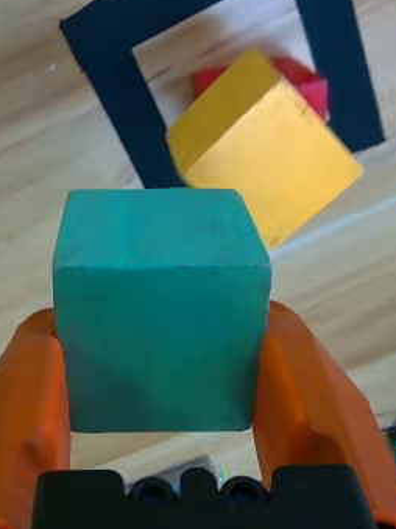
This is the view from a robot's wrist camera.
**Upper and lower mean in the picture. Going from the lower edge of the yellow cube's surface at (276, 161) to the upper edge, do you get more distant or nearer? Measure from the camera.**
nearer

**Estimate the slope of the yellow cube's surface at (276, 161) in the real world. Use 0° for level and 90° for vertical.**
1°

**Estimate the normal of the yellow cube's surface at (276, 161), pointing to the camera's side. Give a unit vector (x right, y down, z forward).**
[0.15, 0.52, -0.84]

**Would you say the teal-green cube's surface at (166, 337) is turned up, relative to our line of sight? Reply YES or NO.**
NO

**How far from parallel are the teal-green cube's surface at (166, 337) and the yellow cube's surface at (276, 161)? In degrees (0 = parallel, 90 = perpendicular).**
6°

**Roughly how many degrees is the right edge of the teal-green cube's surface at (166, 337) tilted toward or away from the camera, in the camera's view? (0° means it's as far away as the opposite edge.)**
away by 2°

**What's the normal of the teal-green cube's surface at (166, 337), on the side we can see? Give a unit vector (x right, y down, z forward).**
[0.08, 0.45, -0.89]

